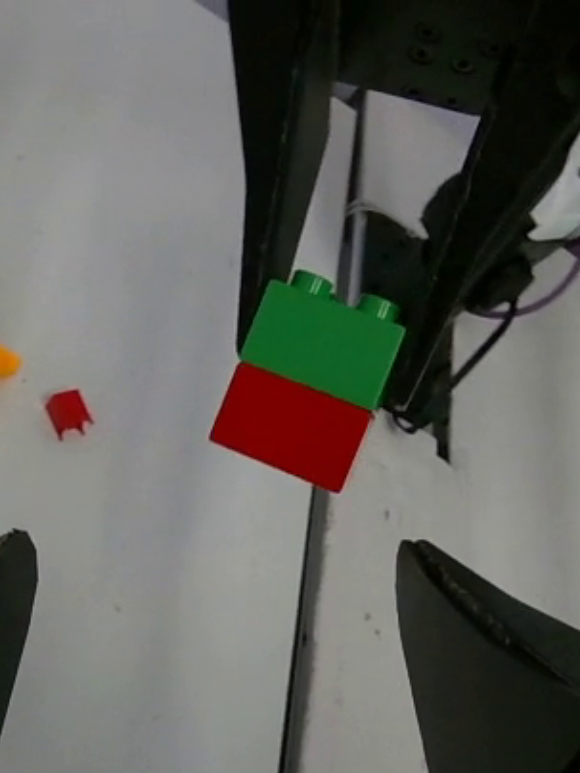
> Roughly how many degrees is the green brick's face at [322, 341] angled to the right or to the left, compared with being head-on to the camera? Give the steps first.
Normal (right, down, forward): (-0.10, -0.11, -0.99)
Result: 3° left
